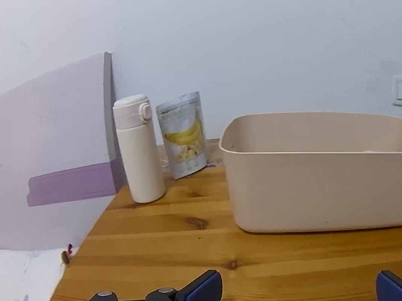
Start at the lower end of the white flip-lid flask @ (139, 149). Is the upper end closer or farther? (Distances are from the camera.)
Closer.
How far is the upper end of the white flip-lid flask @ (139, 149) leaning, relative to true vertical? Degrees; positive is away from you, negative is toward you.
-2
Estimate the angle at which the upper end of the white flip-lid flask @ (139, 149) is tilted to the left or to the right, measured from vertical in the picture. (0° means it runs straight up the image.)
12° to the left.
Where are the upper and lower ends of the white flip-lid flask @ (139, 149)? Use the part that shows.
(130, 96) and (153, 201)
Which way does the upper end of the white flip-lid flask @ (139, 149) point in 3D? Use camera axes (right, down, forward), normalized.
x=-0.14, y=-0.92, z=-0.36
